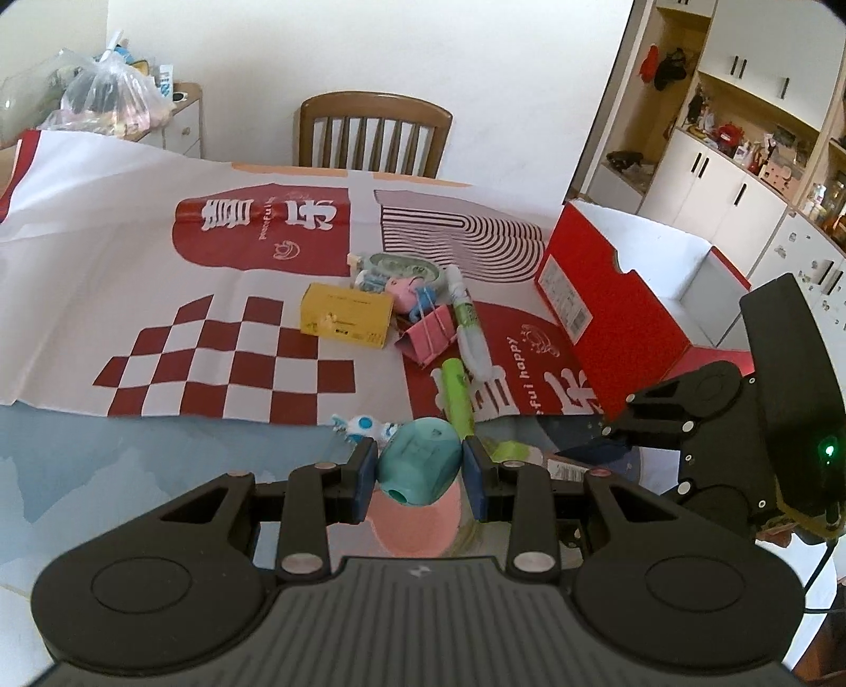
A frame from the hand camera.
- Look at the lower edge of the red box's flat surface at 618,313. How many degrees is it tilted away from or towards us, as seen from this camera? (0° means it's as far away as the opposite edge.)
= towards by 4°
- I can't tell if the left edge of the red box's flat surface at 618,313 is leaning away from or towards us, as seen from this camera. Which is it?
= away
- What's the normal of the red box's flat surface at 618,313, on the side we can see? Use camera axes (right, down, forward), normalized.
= (-0.96, -0.01, -0.27)
